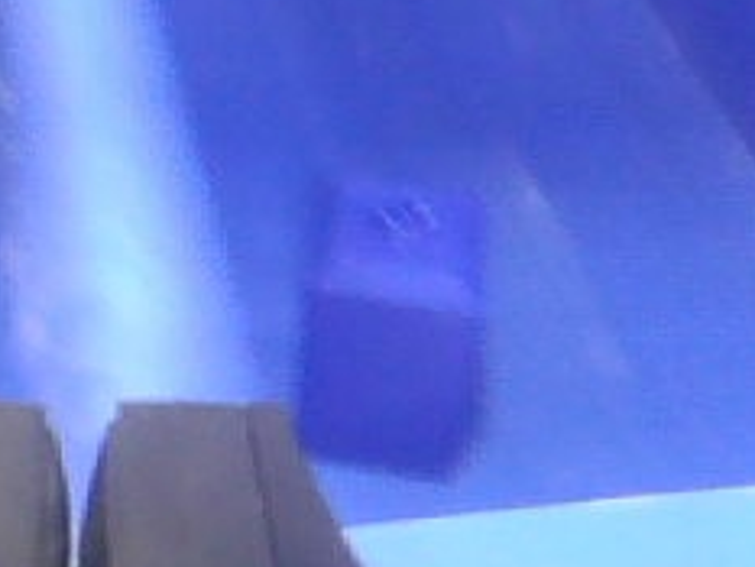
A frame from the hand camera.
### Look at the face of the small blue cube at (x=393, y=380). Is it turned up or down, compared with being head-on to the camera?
down

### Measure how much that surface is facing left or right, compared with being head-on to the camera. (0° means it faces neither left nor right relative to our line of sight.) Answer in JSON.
{"direction": "left", "degrees": 9}

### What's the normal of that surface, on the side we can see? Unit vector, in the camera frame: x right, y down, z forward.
x=-0.11, y=0.70, z=-0.71

